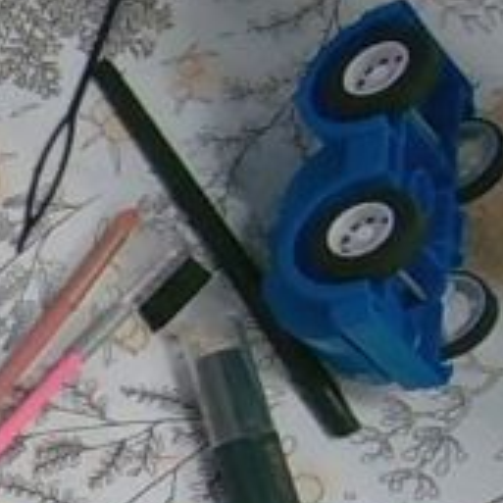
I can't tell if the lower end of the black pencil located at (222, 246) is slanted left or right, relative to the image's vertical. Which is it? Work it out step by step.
Ends: lower (348, 435); upper (97, 60)
Result: right

